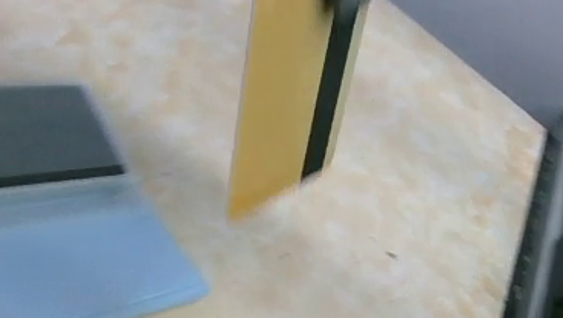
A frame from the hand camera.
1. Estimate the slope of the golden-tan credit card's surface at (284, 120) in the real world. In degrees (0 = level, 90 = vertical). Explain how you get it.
Normal (right, down, forward): [0.75, 0.37, -0.54]
Up: [0.42, -0.67, -0.61]
Result: 67 deg
